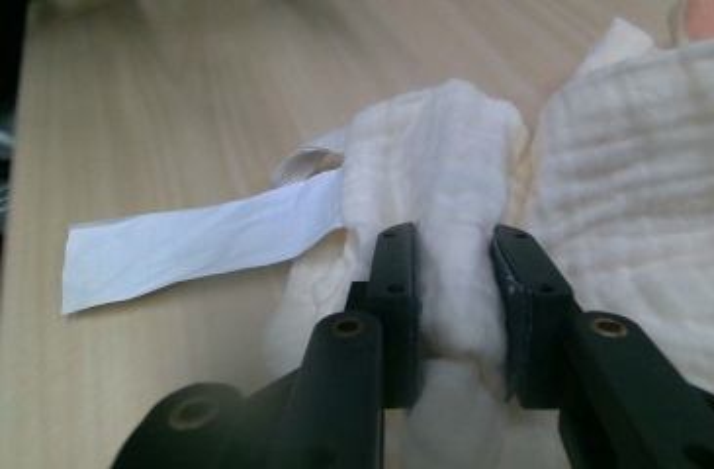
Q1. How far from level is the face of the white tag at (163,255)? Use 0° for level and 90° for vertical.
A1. 3°

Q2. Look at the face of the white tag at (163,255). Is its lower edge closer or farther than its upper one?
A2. closer

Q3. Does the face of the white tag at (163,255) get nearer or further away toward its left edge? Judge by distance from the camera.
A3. further away

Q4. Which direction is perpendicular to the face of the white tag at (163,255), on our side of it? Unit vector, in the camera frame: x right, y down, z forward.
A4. x=-0.25, y=-0.45, z=-0.86

